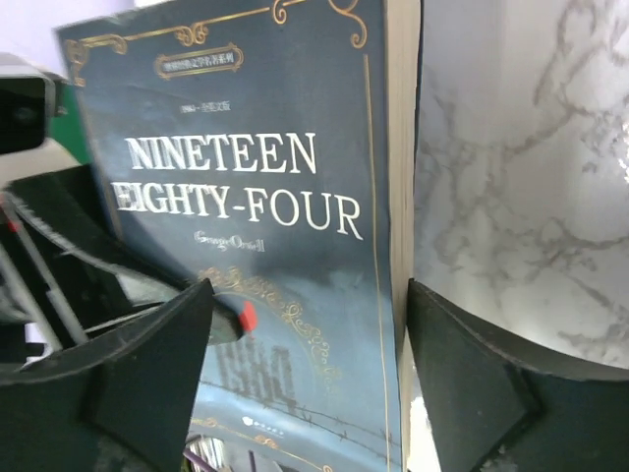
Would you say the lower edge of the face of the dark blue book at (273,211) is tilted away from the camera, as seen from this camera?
yes
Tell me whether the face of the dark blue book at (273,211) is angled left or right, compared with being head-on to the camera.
left
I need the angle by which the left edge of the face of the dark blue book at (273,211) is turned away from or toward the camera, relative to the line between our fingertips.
away from the camera by 28°
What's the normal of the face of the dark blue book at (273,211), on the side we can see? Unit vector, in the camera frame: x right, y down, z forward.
(-0.46, 0.35, -0.81)
